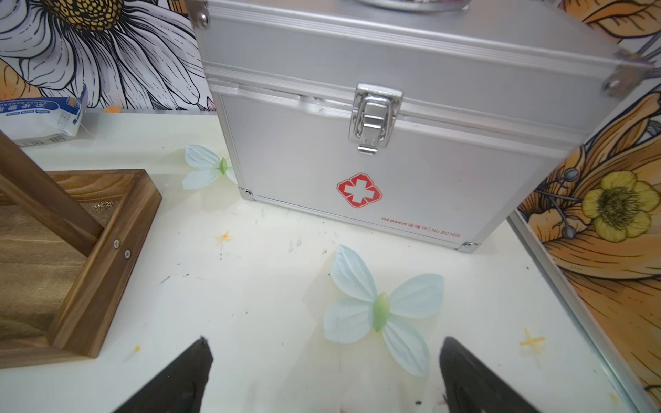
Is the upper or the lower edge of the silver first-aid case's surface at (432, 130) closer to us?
The upper edge.
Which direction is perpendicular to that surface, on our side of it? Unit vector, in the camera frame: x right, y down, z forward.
x=-0.23, y=0.72, z=-0.65
